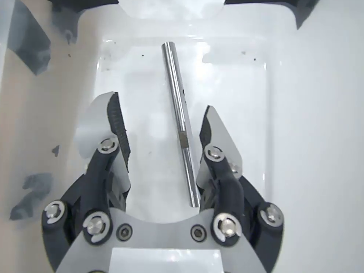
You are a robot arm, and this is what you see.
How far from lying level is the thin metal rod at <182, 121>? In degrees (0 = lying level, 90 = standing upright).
1 degree
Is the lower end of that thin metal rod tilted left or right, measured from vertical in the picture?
right
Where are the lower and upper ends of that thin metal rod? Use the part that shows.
<196, 207> and <168, 41>
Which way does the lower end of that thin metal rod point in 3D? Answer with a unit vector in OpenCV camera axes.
x=0.16, y=0.99, z=0.07
